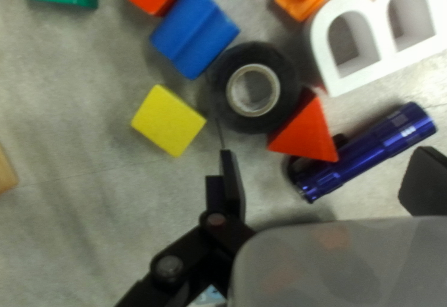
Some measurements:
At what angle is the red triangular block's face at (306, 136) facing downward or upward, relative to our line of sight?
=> 19 deg down.
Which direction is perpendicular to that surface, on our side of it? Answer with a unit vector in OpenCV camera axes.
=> [-0.10, 0.37, -0.92]
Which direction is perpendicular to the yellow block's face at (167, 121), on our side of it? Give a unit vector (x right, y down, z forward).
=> [-0.08, 0.37, -0.92]
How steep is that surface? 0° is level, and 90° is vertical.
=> 2 deg.
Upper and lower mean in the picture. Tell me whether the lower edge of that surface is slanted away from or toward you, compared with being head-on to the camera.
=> Away.
